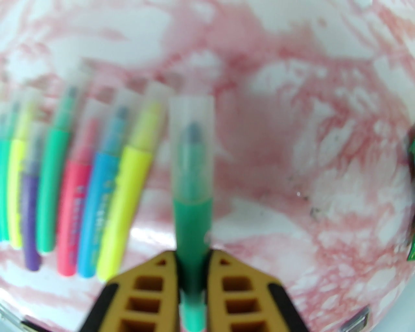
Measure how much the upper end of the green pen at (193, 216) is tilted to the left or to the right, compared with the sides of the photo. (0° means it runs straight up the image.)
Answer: 1° right
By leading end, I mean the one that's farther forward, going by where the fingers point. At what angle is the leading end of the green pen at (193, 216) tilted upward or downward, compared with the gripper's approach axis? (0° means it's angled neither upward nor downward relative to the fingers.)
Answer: 75° up
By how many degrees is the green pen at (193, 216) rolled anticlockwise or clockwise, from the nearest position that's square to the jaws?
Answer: 2° clockwise
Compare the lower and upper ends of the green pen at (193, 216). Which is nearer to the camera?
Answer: Upper
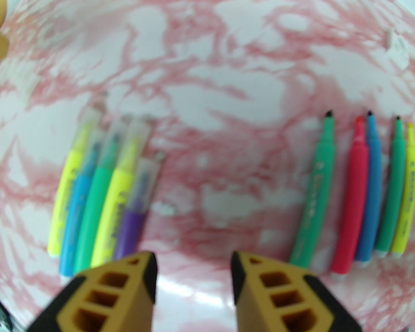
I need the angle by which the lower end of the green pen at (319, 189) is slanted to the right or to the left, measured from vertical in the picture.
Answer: 11° left
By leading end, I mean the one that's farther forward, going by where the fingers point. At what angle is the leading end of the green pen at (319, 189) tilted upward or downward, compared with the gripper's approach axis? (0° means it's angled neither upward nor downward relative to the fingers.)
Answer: 55° up
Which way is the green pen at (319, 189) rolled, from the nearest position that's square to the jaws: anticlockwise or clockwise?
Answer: Clockwise
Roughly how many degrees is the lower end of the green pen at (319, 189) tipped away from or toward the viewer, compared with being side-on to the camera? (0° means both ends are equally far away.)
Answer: 7° toward
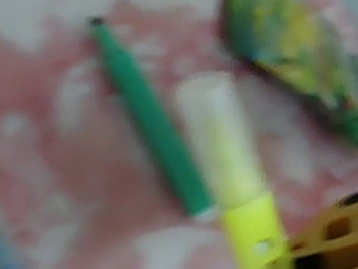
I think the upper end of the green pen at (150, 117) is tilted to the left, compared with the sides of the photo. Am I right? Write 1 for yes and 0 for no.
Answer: 1
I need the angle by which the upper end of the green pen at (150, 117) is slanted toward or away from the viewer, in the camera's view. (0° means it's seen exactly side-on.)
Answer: 4° away
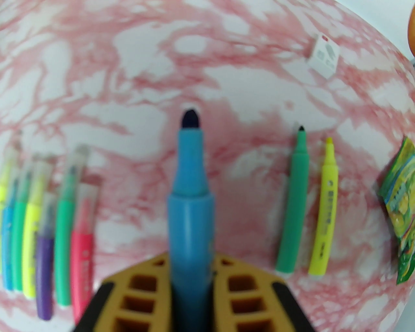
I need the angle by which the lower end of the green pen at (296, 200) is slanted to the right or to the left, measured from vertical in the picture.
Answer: 6° left
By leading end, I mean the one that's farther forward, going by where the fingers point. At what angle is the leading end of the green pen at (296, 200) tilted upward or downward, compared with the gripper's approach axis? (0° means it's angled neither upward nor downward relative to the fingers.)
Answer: 51° up
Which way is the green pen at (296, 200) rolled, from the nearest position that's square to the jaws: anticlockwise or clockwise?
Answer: Clockwise
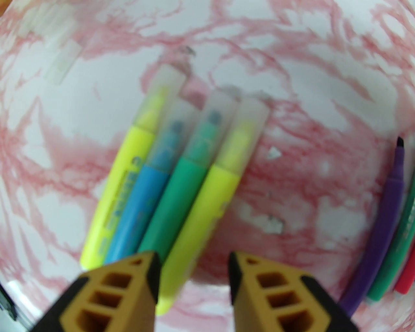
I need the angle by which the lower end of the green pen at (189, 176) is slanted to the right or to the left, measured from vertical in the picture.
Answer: 25° left
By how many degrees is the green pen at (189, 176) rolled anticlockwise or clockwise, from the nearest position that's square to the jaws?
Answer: 29° clockwise
